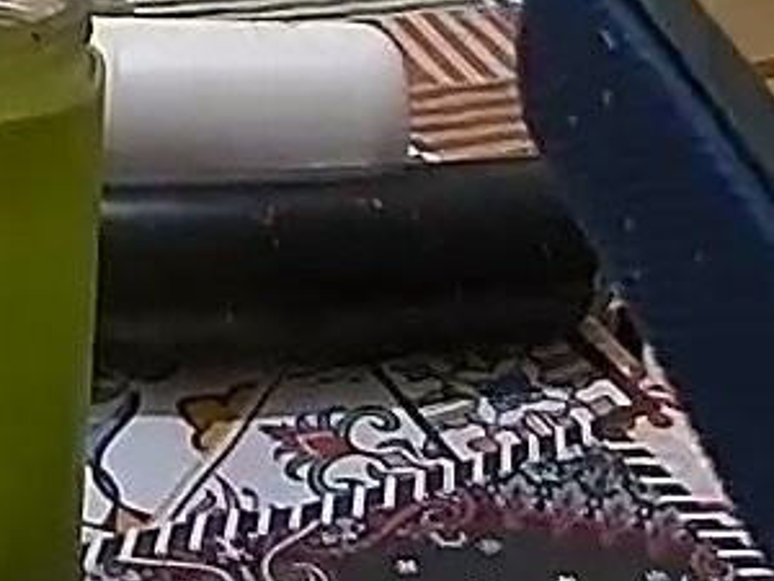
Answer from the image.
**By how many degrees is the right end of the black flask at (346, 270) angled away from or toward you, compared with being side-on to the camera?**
Away by 16 degrees.

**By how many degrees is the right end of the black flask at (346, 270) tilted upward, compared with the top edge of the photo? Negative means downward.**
5

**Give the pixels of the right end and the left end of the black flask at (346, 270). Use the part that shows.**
(595, 241) and (96, 285)

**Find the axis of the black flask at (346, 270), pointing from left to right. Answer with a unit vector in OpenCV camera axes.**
x=0.96, y=-0.06, z=0.29

